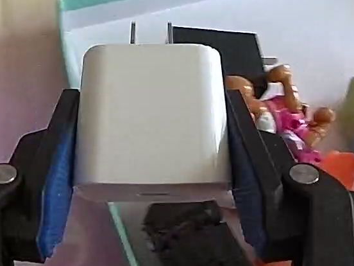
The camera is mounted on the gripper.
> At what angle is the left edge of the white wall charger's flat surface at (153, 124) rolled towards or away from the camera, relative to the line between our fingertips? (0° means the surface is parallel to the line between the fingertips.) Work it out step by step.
Normal (right, down, forward): (0.08, -0.26, -0.96)
Line between the fingertips: (1.00, -0.01, 0.09)
Result: 0°
